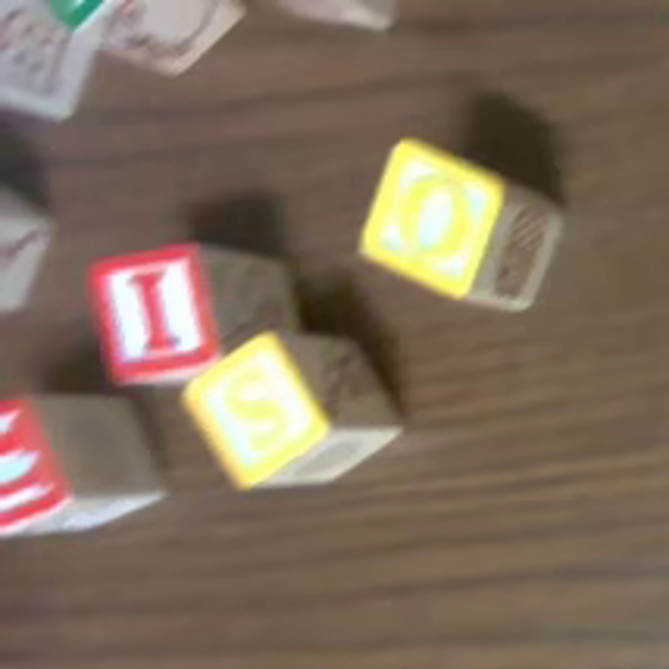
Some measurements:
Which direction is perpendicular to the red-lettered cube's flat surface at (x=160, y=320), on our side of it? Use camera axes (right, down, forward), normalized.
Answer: (-0.61, -0.05, -0.79)
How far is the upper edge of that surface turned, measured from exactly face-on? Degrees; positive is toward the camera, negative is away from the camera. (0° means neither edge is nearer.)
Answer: -4
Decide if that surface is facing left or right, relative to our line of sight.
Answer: left
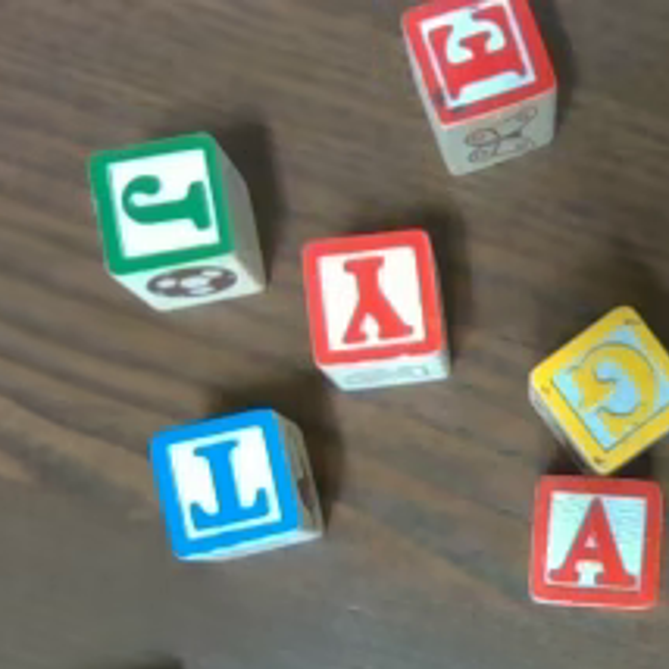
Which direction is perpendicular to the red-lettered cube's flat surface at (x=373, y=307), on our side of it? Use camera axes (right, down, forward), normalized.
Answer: (-0.20, -0.22, -0.96)
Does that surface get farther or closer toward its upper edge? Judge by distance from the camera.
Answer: farther
